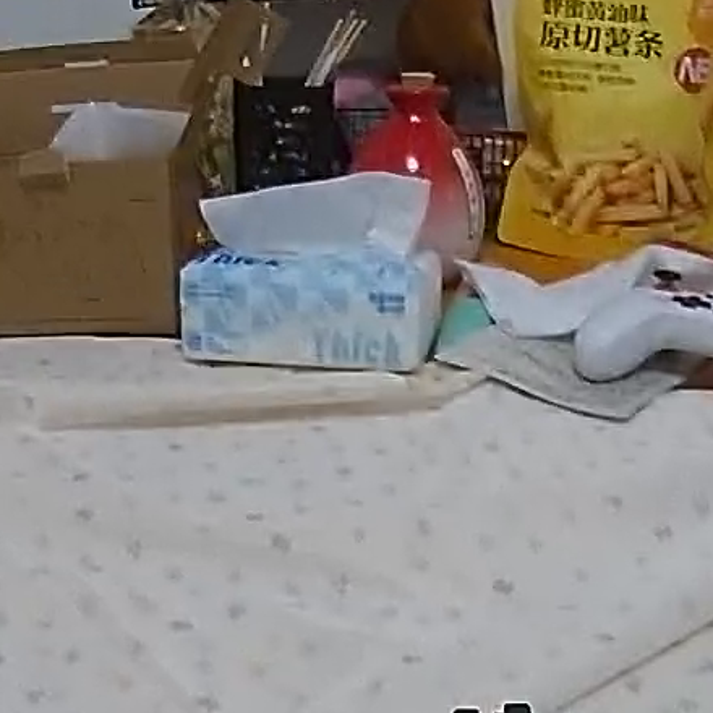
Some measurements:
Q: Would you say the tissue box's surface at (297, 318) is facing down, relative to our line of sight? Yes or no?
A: yes
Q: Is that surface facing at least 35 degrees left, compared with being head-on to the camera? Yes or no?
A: no
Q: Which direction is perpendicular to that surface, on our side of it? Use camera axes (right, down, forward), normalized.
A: x=-0.21, y=0.18, z=-0.96
